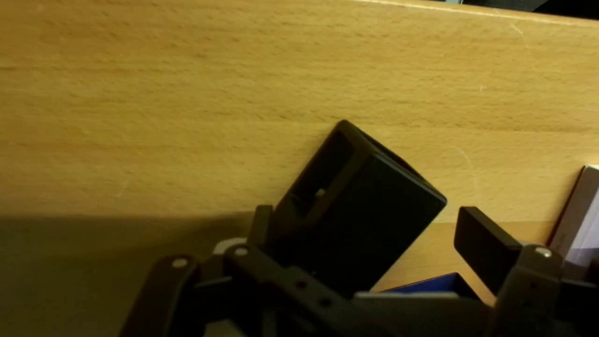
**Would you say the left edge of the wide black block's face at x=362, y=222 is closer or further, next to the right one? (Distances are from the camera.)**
Closer.

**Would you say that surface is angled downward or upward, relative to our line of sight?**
Down.

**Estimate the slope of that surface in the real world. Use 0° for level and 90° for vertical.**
6°.

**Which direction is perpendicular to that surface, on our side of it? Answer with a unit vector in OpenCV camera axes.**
[0.13, 0.32, -0.94]

